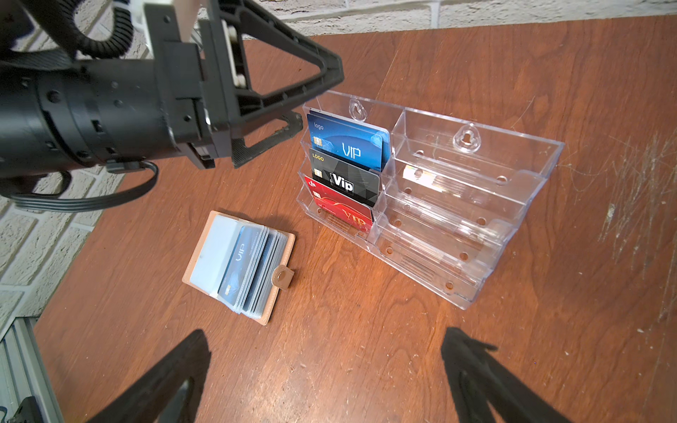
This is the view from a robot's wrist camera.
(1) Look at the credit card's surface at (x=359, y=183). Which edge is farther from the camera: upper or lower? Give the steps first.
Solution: Normal (right, down, forward): [-0.60, 0.52, -0.61]
Result: The lower edge
